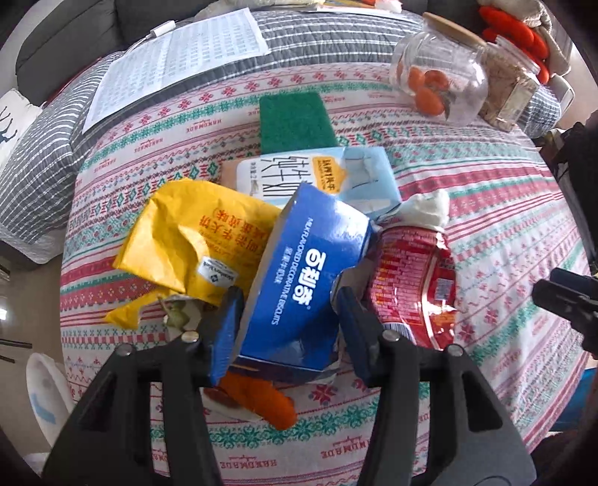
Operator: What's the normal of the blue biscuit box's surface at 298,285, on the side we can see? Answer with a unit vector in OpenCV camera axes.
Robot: [0.36, -0.11, -0.93]
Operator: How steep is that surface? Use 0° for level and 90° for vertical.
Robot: 26 degrees
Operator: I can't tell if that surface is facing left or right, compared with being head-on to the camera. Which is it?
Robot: right
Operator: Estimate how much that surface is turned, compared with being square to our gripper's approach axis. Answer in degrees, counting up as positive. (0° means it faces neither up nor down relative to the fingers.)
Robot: 24
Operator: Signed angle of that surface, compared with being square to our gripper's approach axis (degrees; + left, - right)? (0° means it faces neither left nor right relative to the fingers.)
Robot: -20
